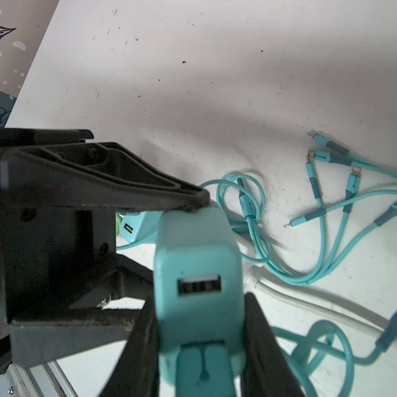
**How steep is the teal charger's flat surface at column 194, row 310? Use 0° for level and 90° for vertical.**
39°

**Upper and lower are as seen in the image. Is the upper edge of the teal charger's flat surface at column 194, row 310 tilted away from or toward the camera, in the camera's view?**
Toward

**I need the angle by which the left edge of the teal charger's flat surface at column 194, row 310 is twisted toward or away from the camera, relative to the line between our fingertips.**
Toward by 5°

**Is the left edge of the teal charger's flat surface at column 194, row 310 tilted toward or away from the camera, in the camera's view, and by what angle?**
Toward by 5°

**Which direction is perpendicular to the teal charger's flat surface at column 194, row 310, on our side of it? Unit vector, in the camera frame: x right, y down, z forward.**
[0.08, 0.18, -0.98]

